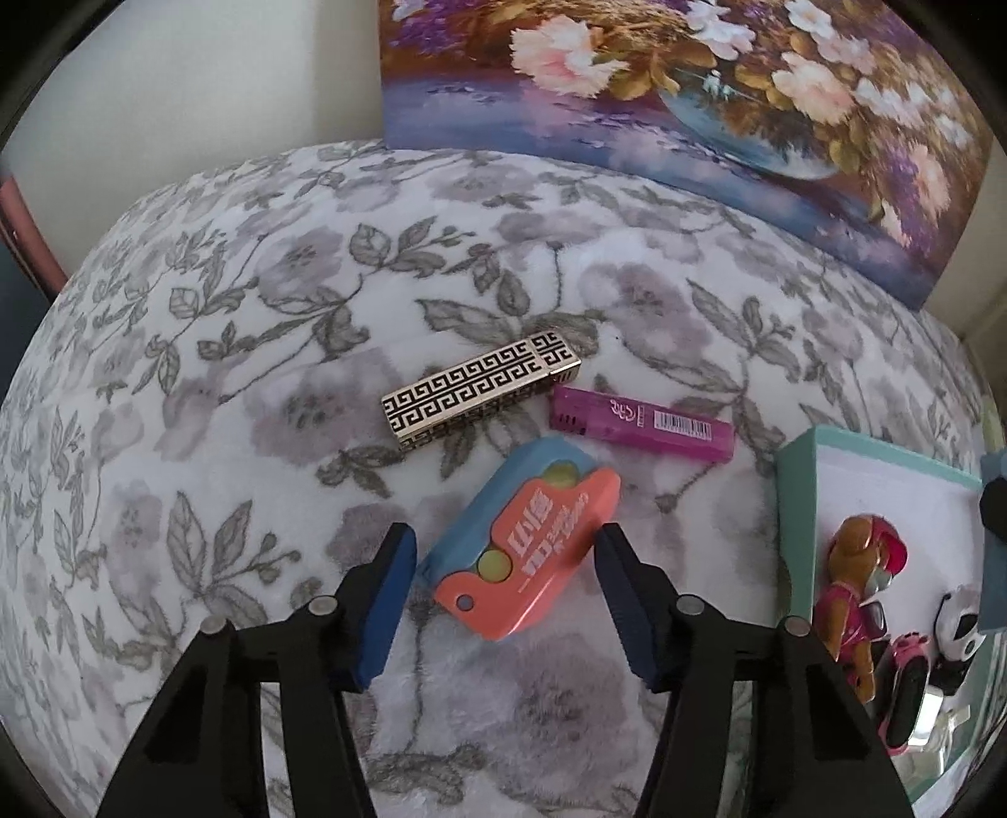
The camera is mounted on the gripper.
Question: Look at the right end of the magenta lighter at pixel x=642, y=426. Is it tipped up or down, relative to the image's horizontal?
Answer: Down.

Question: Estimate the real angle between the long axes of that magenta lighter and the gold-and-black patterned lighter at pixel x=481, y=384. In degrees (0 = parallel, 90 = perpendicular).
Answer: 43 degrees.

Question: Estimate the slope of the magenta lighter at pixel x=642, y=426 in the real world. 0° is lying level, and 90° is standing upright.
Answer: 2 degrees.

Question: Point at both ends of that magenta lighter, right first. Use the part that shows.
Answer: x=734, y=449 and x=549, y=404

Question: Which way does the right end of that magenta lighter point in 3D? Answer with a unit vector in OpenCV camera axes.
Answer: (0.97, 0.21, -0.13)

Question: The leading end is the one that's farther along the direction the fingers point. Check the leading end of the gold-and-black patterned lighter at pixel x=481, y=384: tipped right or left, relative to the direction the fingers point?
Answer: Right.

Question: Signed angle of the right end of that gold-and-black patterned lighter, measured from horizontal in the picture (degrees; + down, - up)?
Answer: -25

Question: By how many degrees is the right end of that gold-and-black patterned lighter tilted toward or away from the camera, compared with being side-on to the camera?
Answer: Away by 13 degrees.

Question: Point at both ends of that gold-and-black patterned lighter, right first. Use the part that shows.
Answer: x=574, y=342 and x=389, y=427

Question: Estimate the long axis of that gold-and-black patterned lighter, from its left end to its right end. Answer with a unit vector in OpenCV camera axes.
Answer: (0.88, -0.42, 0.23)

